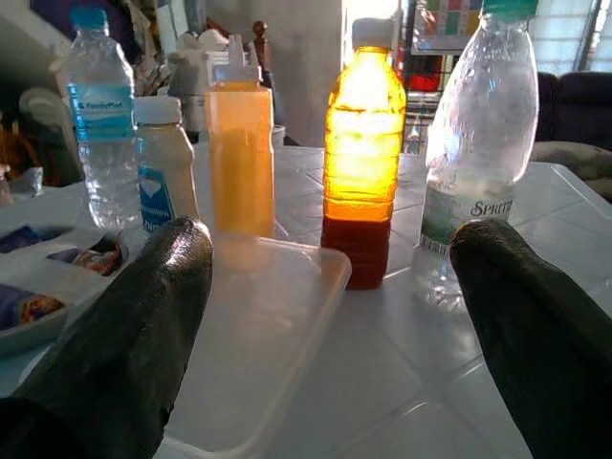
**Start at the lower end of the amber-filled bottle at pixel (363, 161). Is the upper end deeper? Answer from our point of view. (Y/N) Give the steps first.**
Ends: upper (377, 18); lower (351, 288)
Axis, lower to upper (right, down, forward): [0.05, -0.95, -0.32]
Result: N

